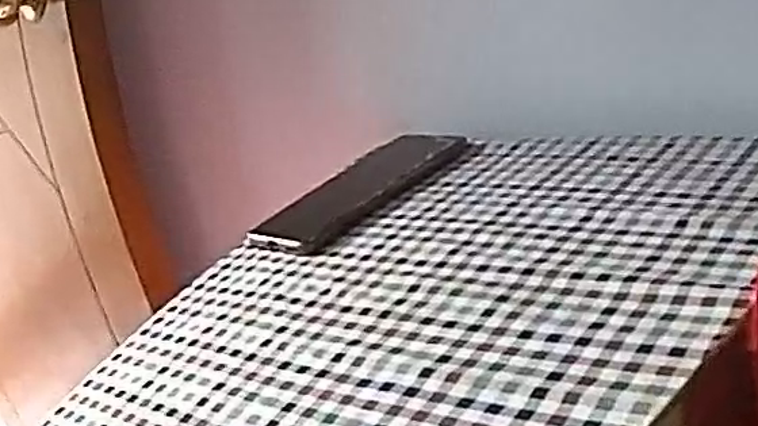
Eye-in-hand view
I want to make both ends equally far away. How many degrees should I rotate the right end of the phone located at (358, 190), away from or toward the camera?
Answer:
turn it 33 degrees toward the camera
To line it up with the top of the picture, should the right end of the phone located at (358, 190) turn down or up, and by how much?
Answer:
turn it 31 degrees down
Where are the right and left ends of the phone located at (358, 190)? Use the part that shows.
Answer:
(464, 129) and (256, 256)
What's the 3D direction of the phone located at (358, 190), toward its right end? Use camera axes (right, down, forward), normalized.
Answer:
[0.73, -0.42, 0.54]
